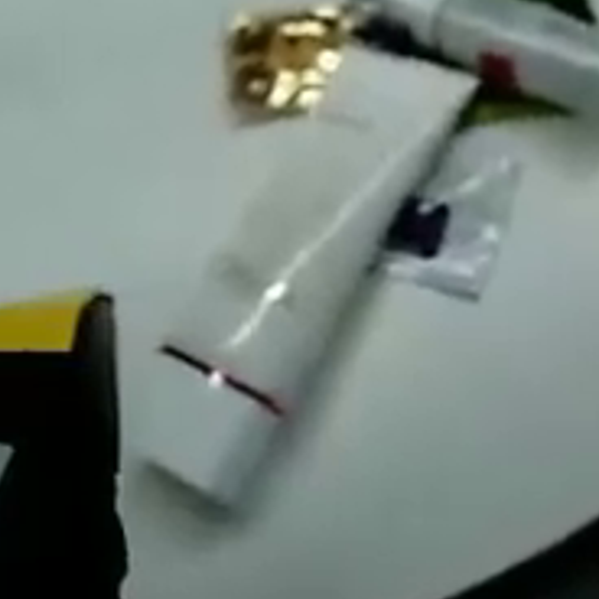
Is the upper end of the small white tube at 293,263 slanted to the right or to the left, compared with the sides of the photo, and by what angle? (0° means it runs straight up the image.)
29 degrees right
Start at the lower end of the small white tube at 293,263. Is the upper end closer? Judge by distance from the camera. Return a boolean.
false
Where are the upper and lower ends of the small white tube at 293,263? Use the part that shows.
414,46 and 177,478
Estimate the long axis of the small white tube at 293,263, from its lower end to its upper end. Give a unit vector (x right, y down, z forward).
x=0.43, y=-0.81, z=0.40
